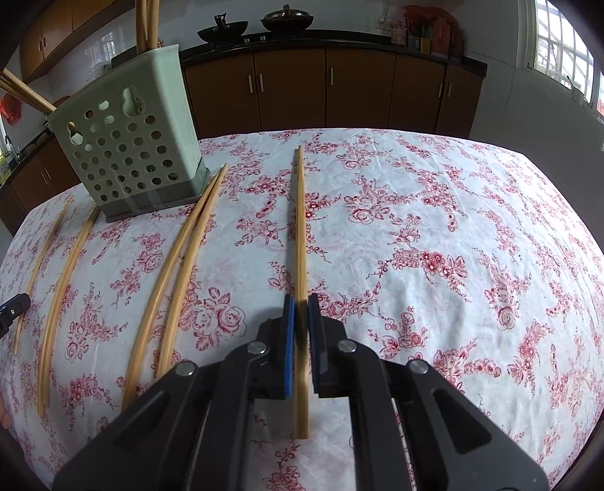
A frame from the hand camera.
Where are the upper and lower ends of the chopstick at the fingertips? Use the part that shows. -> (300,145) and (301,439)
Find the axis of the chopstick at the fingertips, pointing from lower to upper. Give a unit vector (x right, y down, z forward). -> [0.00, -0.77, 0.63]
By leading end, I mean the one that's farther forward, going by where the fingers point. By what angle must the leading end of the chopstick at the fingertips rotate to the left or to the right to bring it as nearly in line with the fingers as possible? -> 0°
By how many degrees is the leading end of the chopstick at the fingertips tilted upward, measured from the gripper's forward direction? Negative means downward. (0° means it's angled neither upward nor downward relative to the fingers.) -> 36
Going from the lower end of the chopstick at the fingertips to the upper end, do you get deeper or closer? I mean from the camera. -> Deeper
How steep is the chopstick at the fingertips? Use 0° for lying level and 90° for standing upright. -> 1°
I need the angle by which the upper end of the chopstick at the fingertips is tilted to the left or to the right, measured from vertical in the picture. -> 0°
